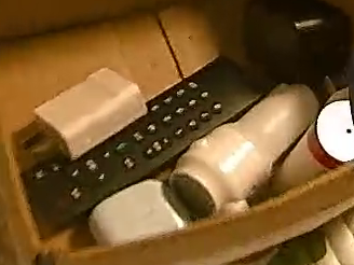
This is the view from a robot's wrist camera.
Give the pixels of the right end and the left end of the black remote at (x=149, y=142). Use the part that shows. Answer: (x=258, y=56) and (x=35, y=220)
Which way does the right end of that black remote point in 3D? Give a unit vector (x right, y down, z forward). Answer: [0.73, -0.57, 0.37]
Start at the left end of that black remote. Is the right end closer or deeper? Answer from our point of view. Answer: deeper
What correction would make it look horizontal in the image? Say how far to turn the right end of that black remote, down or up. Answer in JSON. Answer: {"turn": "down", "degrees": 36}
